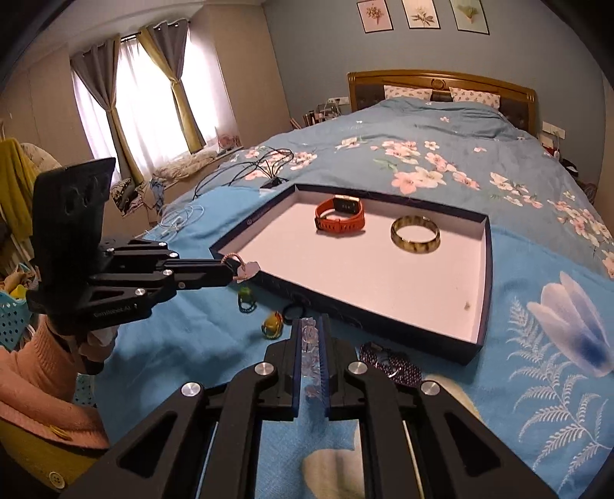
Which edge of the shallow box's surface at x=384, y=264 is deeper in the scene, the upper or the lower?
Upper.
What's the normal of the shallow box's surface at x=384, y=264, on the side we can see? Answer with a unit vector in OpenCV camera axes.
[-0.20, -0.77, -0.61]
